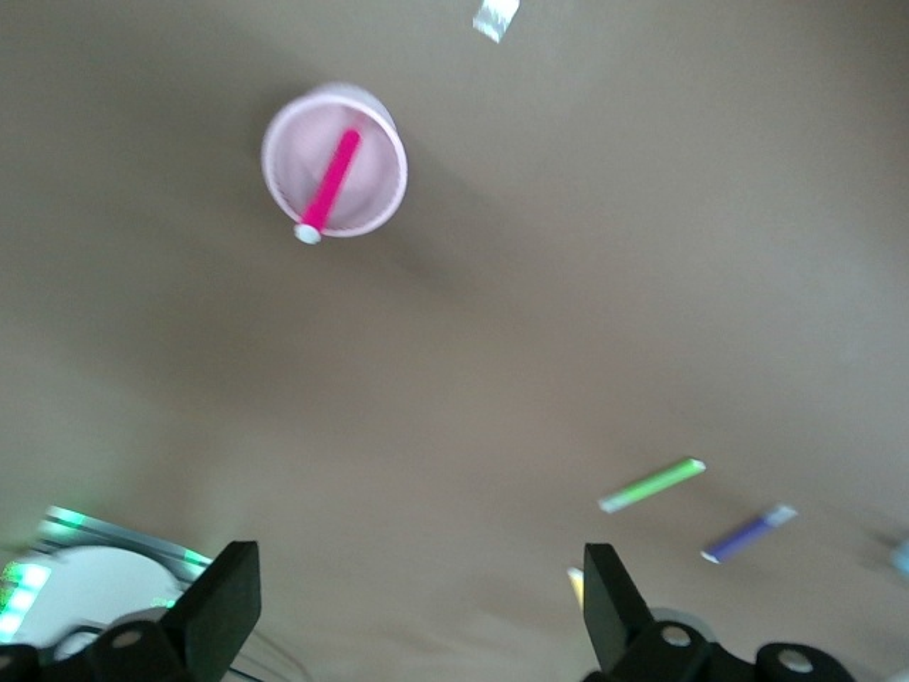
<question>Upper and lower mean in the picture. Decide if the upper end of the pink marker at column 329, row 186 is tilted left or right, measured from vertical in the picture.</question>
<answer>Right</answer>
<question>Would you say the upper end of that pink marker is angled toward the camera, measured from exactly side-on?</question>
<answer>No</answer>
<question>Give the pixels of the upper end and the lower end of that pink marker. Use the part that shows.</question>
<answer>column 355, row 129 and column 304, row 242</answer>
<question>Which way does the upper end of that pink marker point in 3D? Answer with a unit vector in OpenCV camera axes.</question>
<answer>x=0.22, y=-0.86, z=0.46</answer>
